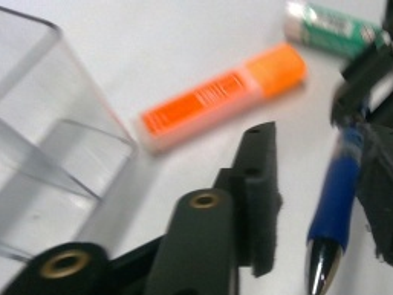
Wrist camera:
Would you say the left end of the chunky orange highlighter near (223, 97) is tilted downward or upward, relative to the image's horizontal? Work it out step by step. Ends: left (140, 137); right (303, 58)
Result: down
